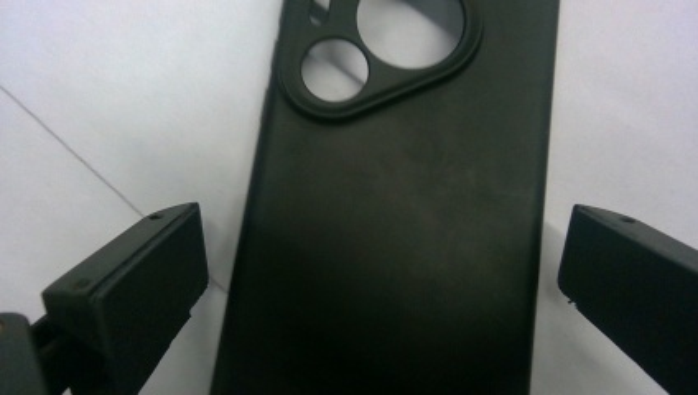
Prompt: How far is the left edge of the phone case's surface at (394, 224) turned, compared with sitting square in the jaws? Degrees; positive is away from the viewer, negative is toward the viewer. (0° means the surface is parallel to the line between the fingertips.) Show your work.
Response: Normal (right, down, forward): x=0.00, y=-0.09, z=-1.00
Line between the fingertips: x=1.00, y=0.01, z=0.01
Result: 1

